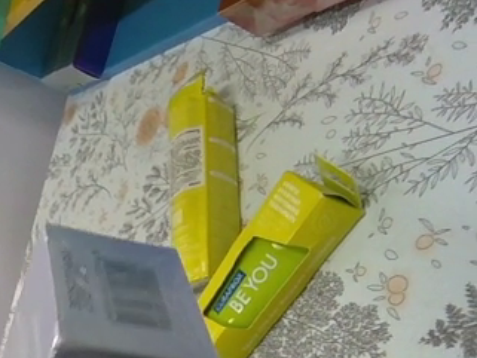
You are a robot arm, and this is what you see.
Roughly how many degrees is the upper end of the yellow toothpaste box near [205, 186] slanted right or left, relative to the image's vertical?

0 degrees

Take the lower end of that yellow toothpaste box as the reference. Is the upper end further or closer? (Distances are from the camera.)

Further

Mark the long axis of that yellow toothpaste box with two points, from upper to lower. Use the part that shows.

[204, 73] and [205, 291]

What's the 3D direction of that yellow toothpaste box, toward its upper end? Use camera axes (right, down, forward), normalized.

x=-0.06, y=-0.82, z=0.57

